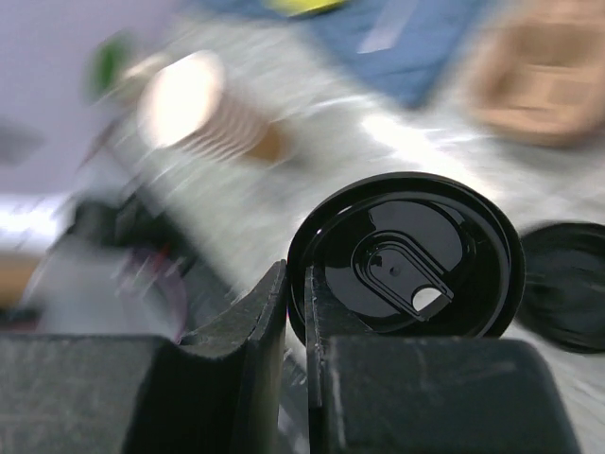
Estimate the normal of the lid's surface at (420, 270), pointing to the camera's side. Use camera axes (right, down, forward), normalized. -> x=-0.18, y=0.50, z=-0.85
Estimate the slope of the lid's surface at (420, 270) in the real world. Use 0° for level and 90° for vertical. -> 42 degrees
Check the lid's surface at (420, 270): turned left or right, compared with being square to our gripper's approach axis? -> left
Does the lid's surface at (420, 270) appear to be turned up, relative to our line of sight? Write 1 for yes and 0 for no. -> 0
